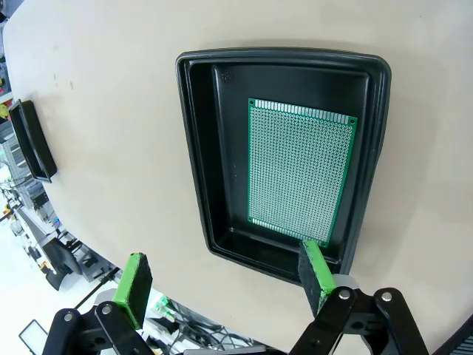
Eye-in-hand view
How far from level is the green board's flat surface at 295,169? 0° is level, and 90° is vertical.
1°
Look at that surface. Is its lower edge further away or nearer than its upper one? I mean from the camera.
further away
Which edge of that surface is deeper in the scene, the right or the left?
left
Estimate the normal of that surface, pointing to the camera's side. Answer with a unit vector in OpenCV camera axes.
x=-0.50, y=0.47, z=-0.73
